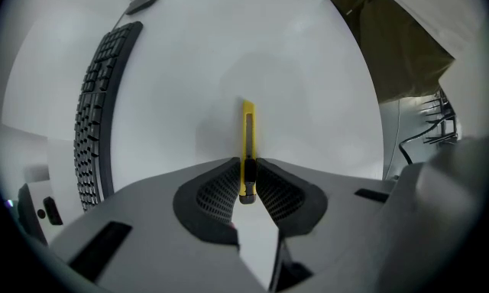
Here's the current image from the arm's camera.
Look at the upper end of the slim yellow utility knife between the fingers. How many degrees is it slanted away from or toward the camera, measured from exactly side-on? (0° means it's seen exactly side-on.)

Toward the camera by 3°.

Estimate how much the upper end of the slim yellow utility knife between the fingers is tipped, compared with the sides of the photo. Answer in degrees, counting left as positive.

-1

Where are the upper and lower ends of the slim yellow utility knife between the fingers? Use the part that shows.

<249, 100> and <247, 204>

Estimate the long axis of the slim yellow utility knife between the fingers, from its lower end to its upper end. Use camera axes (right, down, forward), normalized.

x=0.02, y=-1.00, z=-0.02

